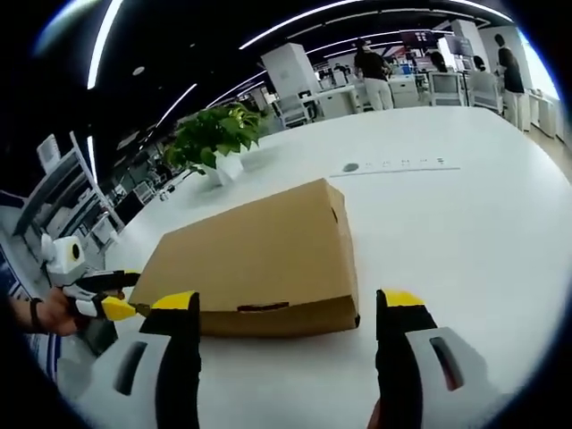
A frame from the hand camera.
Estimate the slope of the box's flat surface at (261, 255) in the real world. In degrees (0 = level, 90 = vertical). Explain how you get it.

Normal (right, down, forward): (-0.38, -0.73, -0.56)
Up: (-0.38, -0.74, -0.55)
Result: 1 degree

